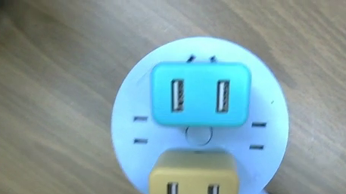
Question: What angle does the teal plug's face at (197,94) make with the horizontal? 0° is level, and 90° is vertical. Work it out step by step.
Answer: Normal (right, down, forward): x=-0.10, y=0.02, z=-0.99
Up: x=-0.10, y=0.02, z=-0.99
Result: 0°

